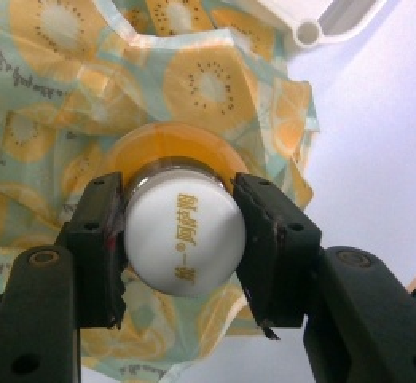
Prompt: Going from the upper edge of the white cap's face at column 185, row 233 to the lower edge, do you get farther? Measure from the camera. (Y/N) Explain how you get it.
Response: Normal (right, down, forward): (0.18, 0.16, -0.97)
Result: Y

